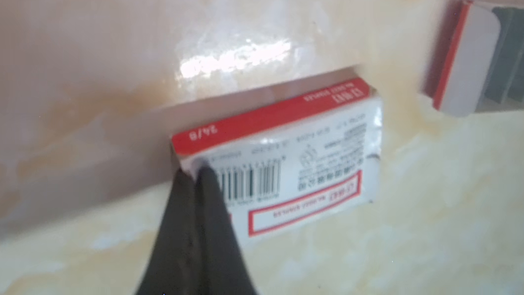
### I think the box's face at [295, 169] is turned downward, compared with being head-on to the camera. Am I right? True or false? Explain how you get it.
Normal (right, down, forward): x=0.44, y=0.54, z=-0.72
Result: True.

